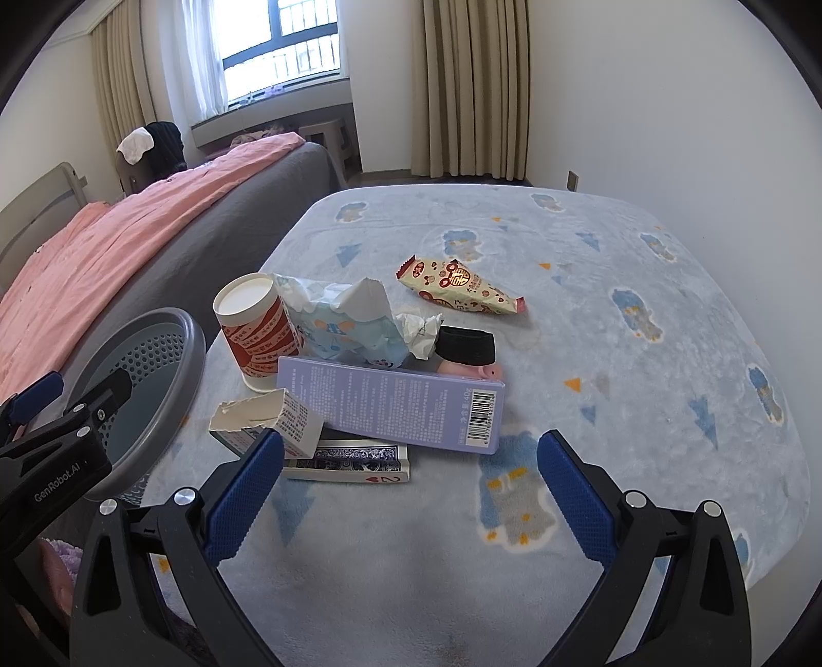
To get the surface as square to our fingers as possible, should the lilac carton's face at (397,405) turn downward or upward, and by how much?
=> Turn it downward by 15°
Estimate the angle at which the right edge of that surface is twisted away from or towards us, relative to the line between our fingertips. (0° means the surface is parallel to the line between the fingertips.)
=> Towards us by 11°
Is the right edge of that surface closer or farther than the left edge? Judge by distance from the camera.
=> Closer
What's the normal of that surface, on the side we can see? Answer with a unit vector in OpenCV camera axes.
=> [-0.20, -0.04, -0.98]
